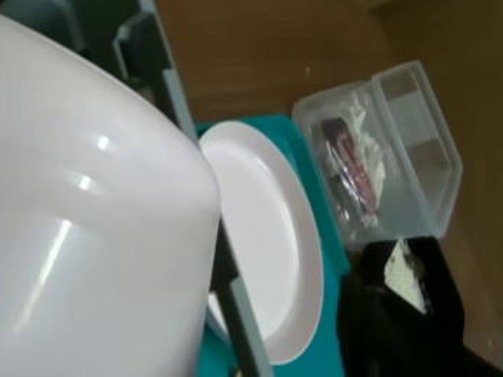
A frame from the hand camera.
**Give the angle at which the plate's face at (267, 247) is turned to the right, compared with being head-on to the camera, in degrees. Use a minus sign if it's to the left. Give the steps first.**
Normal (right, down, forward): (0.79, -0.28, -0.54)
Result: 56

